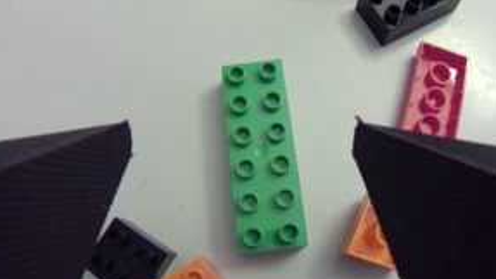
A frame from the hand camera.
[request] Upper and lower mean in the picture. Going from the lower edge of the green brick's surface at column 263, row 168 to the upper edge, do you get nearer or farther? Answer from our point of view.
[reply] farther
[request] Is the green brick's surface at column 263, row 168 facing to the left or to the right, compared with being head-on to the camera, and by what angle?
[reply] left by 1°
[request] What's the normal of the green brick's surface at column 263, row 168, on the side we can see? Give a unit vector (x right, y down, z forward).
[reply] x=-0.05, y=-0.27, z=-0.96
